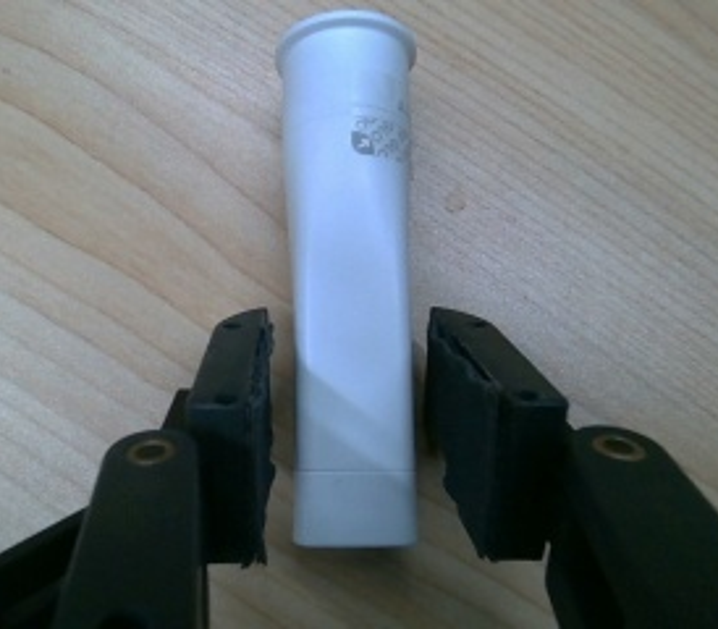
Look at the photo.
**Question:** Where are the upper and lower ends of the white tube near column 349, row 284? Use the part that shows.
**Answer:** column 340, row 11 and column 358, row 547

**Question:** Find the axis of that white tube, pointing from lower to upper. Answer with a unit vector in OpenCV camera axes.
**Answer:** [-0.03, -0.99, 0.13]

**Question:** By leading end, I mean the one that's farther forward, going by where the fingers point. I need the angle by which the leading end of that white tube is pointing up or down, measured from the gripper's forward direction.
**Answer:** 64° up

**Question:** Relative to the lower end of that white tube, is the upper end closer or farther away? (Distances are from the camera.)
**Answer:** farther away

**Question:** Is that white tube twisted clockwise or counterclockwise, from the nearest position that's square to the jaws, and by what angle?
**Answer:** 2° counterclockwise

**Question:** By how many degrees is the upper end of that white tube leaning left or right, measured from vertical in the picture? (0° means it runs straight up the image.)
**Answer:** 2° left

